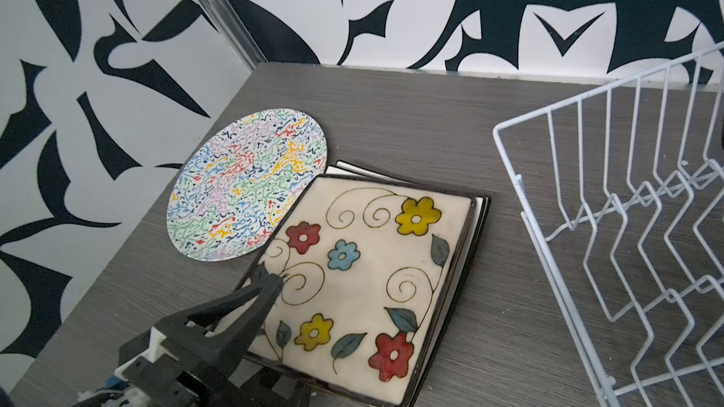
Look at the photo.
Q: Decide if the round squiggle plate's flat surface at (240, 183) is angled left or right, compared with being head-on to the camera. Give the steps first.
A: Normal (right, down, forward): [-0.39, -0.55, -0.74]
Result: left
